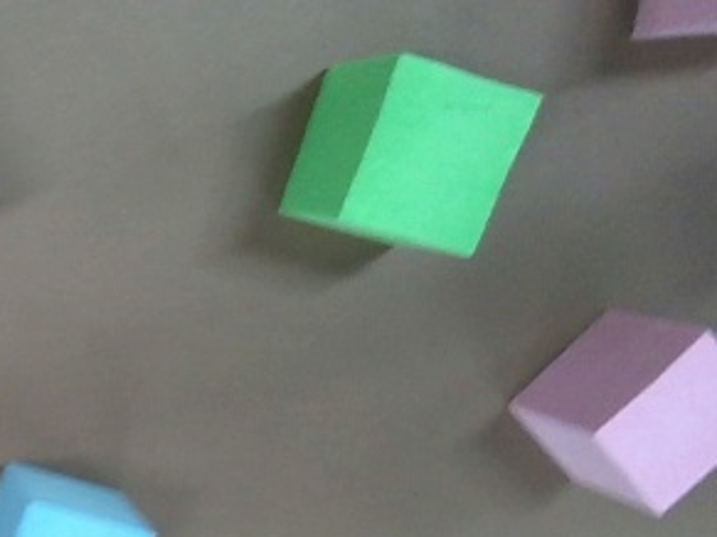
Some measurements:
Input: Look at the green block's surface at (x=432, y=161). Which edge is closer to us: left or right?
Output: The left edge
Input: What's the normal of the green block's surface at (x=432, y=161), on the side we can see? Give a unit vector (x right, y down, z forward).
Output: (0.45, 0.11, -0.89)
